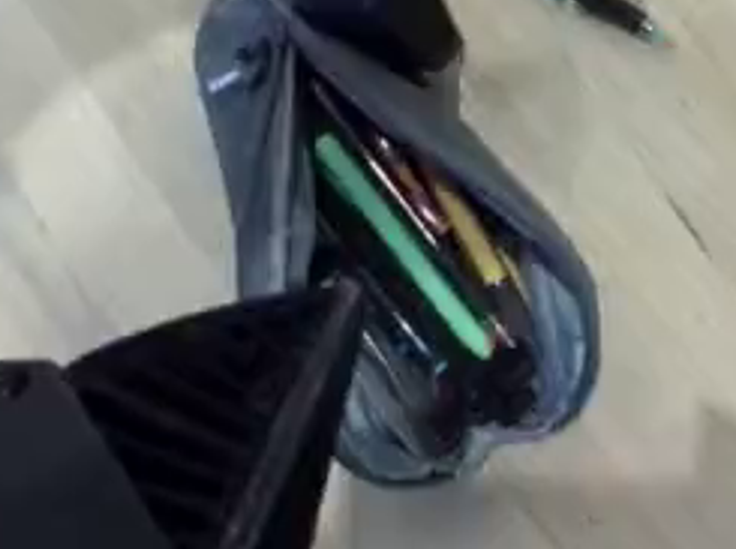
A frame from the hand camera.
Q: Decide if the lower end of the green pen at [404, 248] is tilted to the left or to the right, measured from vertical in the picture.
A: Right.
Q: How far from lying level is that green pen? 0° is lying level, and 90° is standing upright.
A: 2 degrees.
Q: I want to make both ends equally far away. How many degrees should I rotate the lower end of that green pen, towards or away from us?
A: Turn it 6 degrees away from us.
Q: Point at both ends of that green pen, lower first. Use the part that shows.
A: [489, 357] and [316, 138]
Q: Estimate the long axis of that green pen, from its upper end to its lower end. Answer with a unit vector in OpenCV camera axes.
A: [0.61, 0.79, -0.11]
